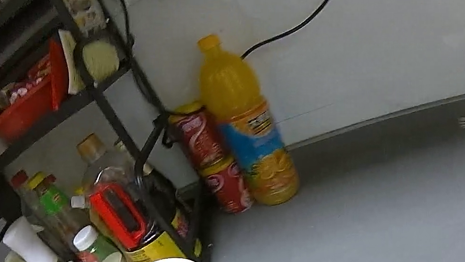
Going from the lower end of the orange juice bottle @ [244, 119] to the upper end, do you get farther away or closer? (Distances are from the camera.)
closer
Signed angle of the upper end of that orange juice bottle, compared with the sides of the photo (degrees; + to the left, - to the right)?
24
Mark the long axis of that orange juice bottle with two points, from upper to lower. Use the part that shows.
[207, 35] and [281, 204]
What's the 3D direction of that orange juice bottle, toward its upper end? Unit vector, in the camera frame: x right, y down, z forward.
x=-0.40, y=-0.89, z=-0.22
